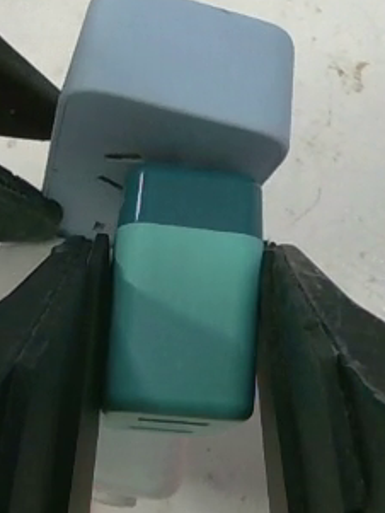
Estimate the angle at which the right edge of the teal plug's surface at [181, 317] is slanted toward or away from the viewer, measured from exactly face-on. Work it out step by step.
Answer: Normal (right, down, forward): x=0.14, y=-0.27, z=-0.95
Result: Away from the viewer by 7 deg
